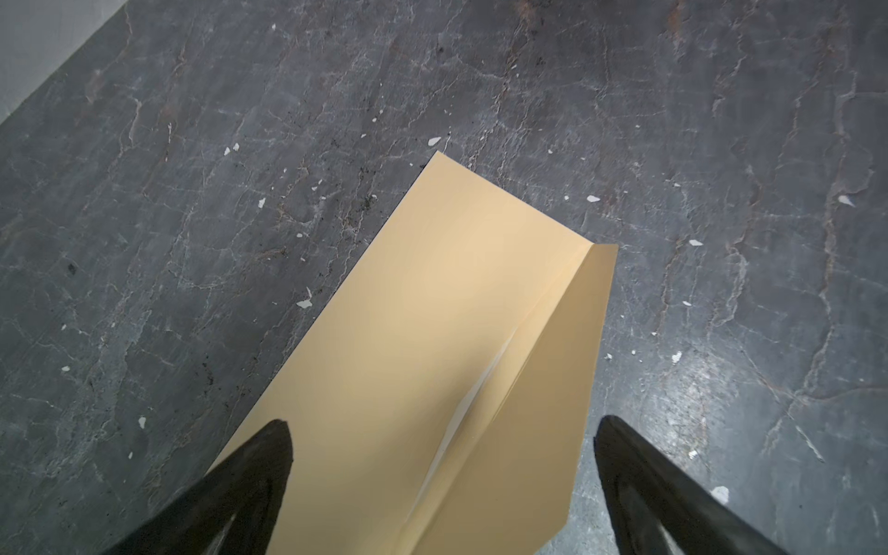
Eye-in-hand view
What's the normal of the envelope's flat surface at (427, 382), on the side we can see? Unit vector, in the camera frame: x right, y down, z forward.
(-0.12, -0.25, -0.96)
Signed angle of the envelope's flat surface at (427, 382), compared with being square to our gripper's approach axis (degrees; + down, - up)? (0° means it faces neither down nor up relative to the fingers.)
-44
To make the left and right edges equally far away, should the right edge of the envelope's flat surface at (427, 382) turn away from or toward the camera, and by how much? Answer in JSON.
{"turn": "away", "degrees": 10}
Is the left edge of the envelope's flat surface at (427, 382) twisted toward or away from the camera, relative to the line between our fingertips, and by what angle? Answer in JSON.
{"direction": "away", "degrees": 8}
